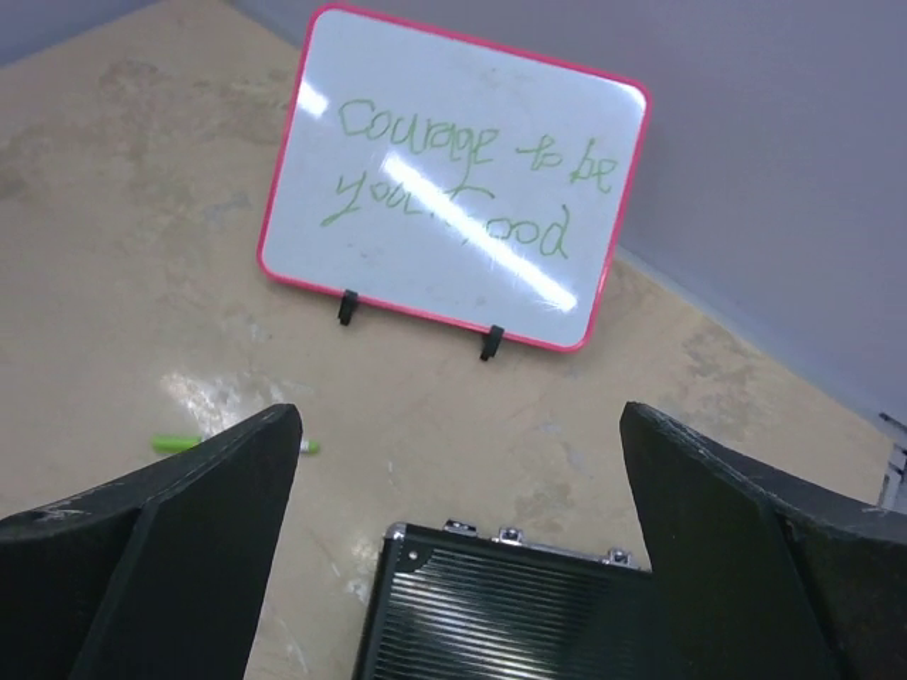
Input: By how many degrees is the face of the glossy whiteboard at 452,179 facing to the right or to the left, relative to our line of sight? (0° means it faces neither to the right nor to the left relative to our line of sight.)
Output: Left by 1 degree
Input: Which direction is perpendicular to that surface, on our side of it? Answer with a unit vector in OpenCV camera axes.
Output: x=-0.02, y=0.06, z=-1.00
